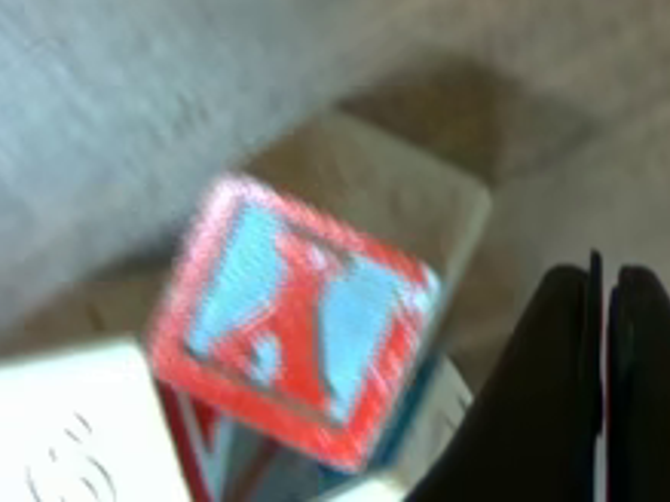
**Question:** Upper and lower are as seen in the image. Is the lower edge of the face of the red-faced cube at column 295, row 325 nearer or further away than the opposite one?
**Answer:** Further away.

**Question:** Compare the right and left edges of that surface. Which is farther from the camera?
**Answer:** The left edge.

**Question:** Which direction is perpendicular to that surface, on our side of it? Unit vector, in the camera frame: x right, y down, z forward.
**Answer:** x=-0.34, y=0.37, z=-0.86

